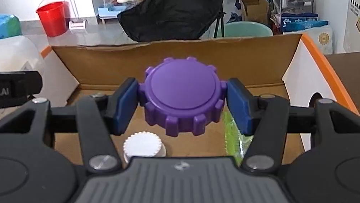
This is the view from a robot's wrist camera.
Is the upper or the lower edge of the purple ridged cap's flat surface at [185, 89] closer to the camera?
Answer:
the lower edge
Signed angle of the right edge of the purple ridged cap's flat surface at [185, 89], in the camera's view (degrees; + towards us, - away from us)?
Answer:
-1
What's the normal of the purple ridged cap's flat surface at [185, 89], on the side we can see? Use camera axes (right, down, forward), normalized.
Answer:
[0.00, -0.62, -0.79]
